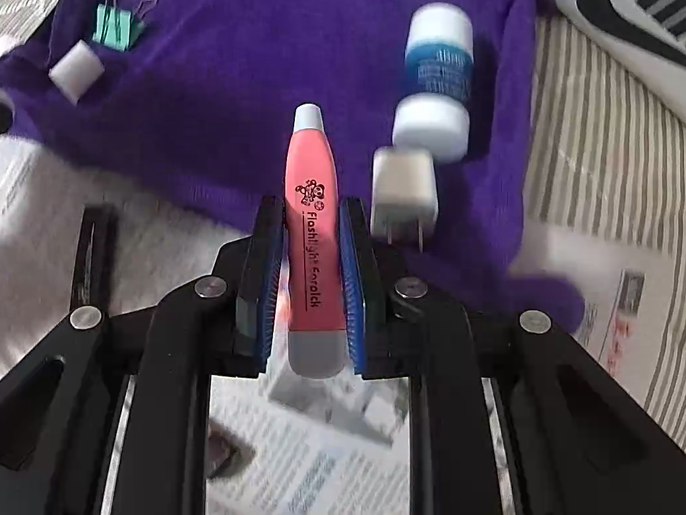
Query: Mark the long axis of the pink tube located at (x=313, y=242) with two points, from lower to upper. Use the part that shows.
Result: (x=319, y=378) and (x=308, y=104)
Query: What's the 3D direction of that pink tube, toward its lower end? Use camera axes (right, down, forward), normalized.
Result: (0.06, 0.99, -0.14)
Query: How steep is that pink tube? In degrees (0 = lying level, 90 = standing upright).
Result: 4°.
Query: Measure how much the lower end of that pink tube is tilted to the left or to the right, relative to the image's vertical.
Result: 2° right.
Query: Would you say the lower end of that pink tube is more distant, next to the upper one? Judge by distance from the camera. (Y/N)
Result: N
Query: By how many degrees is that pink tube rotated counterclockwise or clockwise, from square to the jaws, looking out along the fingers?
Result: 3° CCW.
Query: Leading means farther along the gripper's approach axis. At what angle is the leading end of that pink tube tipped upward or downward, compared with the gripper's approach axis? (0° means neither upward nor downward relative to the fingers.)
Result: 46° up.
